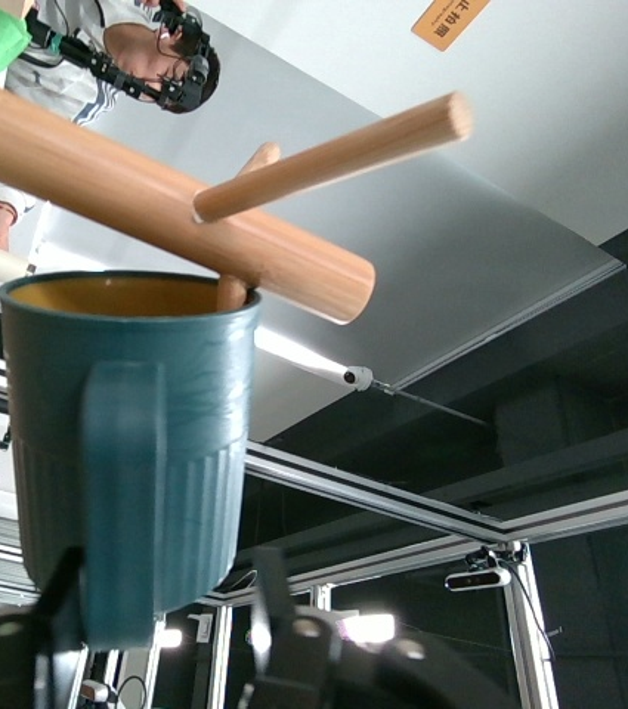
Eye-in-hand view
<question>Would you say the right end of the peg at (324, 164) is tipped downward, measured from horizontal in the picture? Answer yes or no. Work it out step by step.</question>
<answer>Ends: right (471, 109); left (195, 211)
Result: no</answer>
